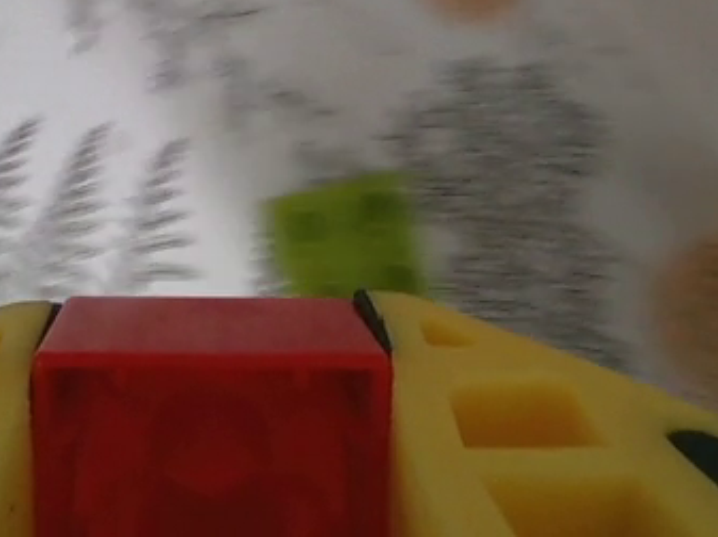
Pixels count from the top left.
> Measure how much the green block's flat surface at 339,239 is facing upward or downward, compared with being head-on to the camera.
1° up
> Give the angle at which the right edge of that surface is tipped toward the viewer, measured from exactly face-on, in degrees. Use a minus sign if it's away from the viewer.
-8
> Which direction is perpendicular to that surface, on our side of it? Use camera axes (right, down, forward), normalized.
(0.17, 0.01, -0.99)
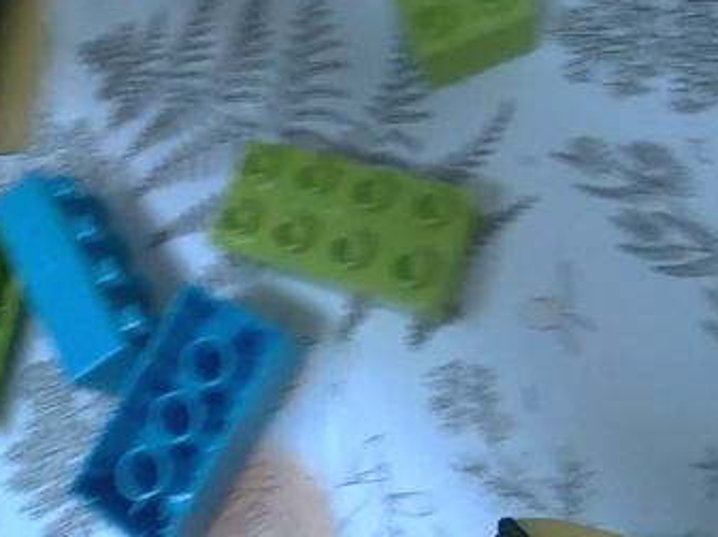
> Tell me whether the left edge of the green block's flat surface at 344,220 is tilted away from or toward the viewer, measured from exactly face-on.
away
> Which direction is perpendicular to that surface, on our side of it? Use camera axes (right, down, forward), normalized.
(-0.22, -0.29, -0.93)
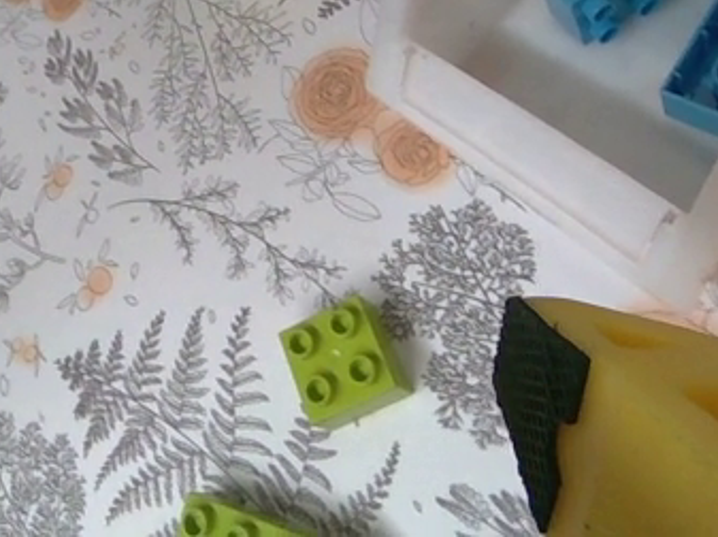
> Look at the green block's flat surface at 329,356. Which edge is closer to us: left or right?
right
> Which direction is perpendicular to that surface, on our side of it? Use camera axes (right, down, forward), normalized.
(-0.31, -0.21, -0.93)
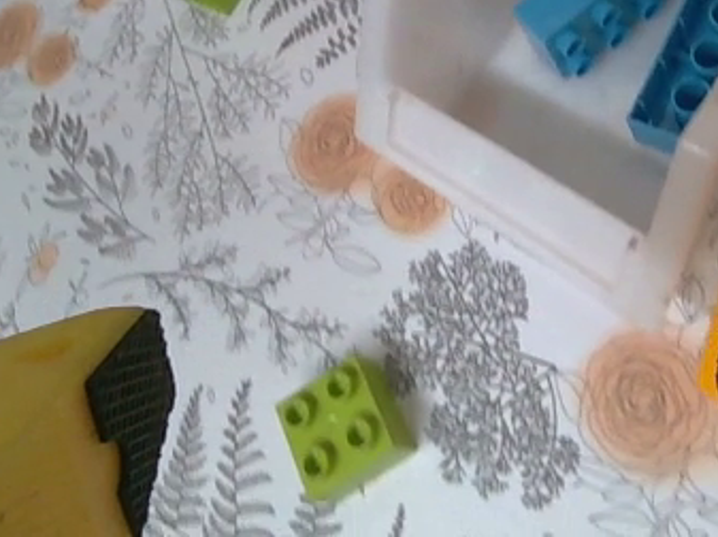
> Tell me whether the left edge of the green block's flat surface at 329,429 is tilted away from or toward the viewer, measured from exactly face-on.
away
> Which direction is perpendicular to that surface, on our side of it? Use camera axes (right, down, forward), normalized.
(-0.40, -0.24, -0.88)
